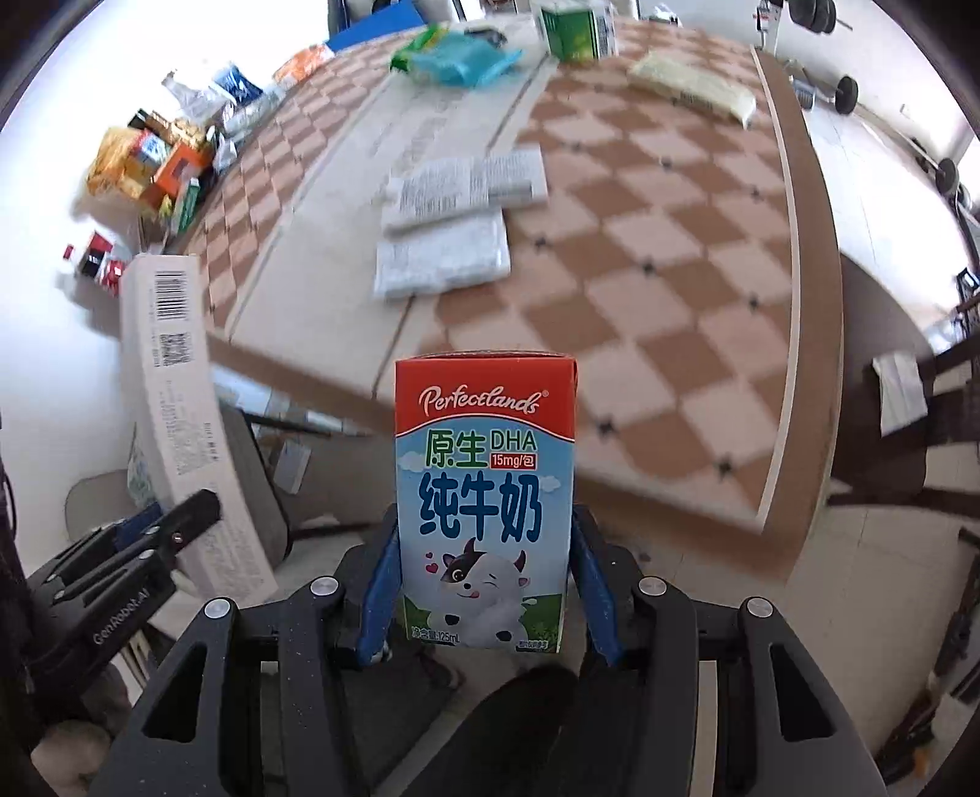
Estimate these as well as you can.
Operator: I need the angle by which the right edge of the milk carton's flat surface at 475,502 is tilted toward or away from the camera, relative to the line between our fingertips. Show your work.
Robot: Normal (right, down, forward): (-0.10, -0.02, -1.00)
Line between the fingertips: (1.00, 0.00, 0.00)
Result: 6 degrees toward the camera.
